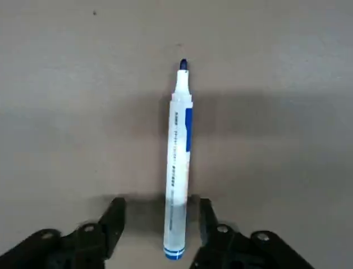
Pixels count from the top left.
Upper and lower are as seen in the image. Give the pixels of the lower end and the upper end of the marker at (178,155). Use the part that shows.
(173,259) and (183,59)

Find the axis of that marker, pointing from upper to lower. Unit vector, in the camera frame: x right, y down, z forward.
x=-0.05, y=0.99, z=0.12

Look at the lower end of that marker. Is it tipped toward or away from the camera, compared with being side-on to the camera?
Away.

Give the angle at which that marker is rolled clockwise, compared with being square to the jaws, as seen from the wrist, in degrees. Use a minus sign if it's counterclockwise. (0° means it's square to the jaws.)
3

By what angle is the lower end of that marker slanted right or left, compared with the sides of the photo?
Left by 3 degrees.

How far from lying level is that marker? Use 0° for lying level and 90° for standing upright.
2 degrees.

